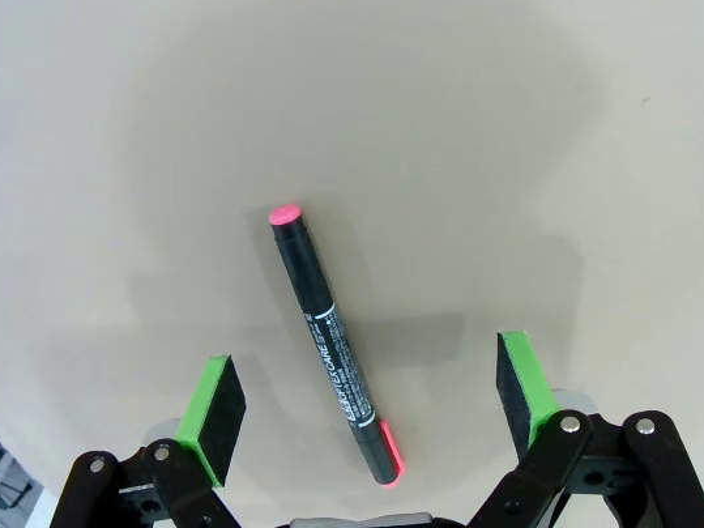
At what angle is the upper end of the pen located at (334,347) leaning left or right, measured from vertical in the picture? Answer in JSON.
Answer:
{"direction": "left", "degrees": 22}
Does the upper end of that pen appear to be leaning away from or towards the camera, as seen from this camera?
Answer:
towards
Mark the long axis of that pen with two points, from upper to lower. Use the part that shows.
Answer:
(280,206) and (393,486)
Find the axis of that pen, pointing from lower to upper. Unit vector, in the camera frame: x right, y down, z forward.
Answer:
[-0.27, -0.83, -0.49]
